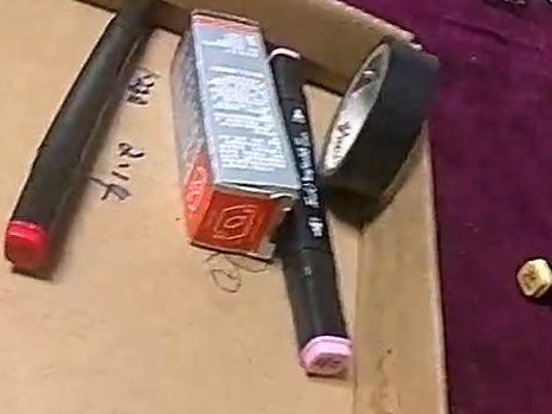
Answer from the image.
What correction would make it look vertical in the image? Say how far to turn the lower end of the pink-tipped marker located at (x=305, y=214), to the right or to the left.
Turn it 6° left.
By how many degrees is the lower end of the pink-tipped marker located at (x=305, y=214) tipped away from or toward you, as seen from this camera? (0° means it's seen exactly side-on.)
40° toward.
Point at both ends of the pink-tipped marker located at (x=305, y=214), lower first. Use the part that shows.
(x=327, y=378) and (x=292, y=49)
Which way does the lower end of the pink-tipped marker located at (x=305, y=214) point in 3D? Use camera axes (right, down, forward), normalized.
[0.07, 0.78, -0.62]
